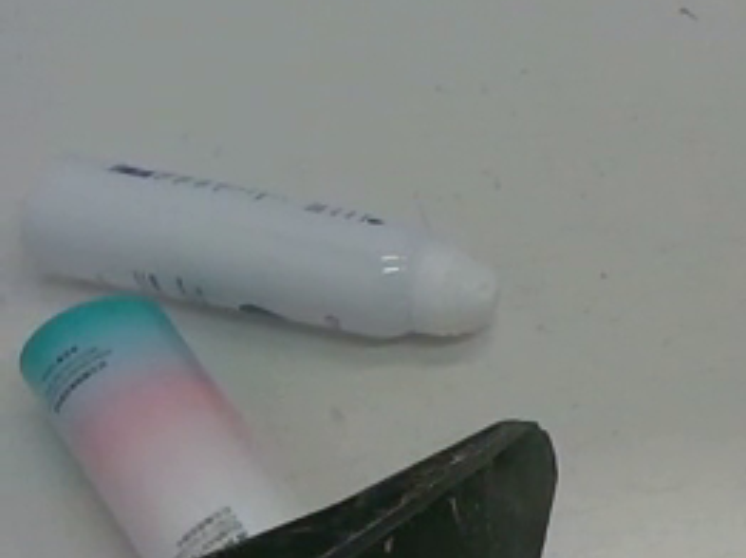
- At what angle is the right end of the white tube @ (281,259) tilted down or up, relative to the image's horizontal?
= Down by 12°.
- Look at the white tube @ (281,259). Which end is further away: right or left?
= The left end.
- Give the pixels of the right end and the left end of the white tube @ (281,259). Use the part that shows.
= (495,304) and (26,206)
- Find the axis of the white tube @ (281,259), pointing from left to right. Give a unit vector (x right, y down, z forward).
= x=0.94, y=0.21, z=-0.28
